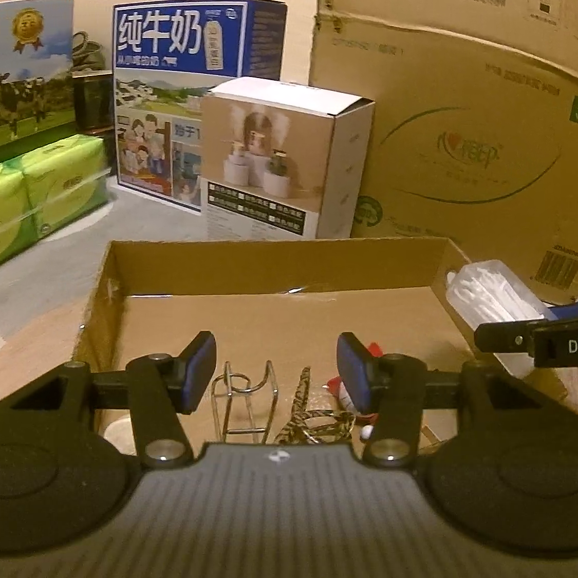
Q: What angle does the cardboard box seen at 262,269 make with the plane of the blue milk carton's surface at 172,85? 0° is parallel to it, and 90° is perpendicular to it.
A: 37 deg.
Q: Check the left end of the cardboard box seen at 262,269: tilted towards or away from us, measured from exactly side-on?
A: Towards.
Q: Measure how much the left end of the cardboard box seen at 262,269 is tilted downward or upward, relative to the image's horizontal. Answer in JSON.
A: {"direction": "down", "degrees": 3}
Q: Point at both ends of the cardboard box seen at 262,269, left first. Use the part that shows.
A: 60,277 and 465,257
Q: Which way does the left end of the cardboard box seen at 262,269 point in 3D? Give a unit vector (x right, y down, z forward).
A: [-0.97, 0.06, -0.23]
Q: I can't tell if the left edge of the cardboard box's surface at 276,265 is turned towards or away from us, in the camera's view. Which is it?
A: Towards.
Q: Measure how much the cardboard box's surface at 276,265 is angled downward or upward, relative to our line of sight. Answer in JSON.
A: {"direction": "down", "degrees": 37}
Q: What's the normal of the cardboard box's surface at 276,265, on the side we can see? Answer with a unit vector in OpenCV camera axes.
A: [0.19, 0.64, -0.75]
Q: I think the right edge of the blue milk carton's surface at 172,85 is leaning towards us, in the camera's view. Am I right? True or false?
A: True.
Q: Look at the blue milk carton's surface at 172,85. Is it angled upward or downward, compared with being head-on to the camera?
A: Down.
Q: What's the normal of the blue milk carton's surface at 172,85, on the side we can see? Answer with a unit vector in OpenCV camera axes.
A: [-0.41, 0.53, -0.74]
